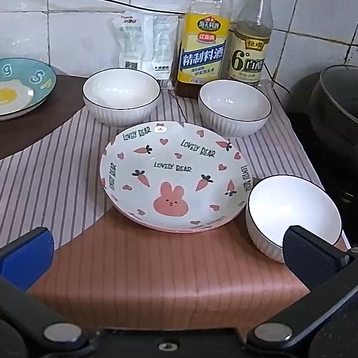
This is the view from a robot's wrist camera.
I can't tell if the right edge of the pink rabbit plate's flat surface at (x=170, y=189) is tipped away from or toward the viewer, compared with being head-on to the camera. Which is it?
Away

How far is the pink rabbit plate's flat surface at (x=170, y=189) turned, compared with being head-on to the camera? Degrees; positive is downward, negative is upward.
-44

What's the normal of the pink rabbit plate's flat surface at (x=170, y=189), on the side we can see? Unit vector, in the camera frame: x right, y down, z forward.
(0.14, -0.71, -0.69)

